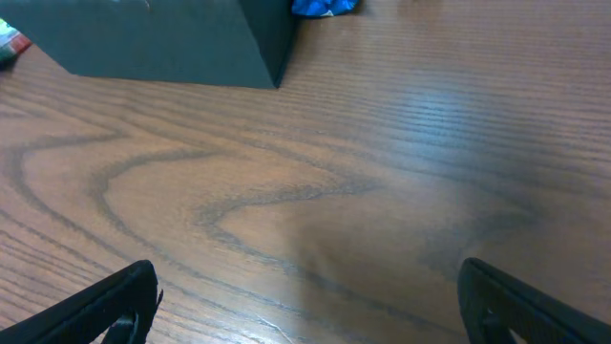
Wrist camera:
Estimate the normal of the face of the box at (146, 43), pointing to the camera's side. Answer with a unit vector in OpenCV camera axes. [-0.21, 0.90, -0.37]
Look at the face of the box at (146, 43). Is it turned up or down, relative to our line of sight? down
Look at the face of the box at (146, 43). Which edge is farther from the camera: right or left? left
